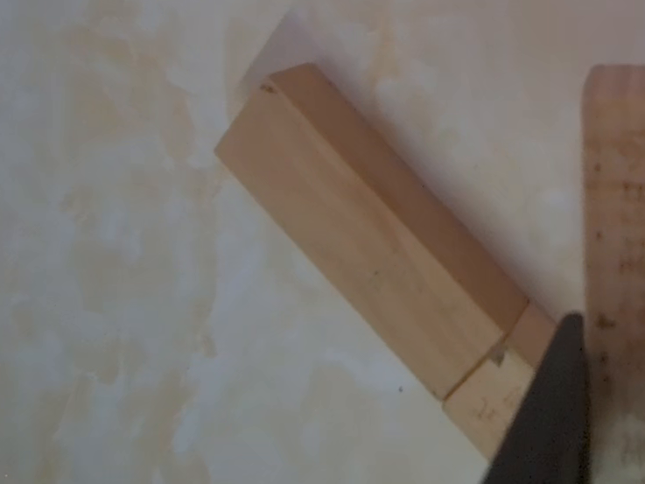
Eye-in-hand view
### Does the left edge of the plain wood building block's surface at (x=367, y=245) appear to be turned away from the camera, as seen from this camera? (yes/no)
Yes.

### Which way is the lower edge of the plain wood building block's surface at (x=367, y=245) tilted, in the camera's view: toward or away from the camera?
Away.

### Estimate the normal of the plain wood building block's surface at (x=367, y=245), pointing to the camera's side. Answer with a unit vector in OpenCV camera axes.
[-0.62, 0.42, -0.66]

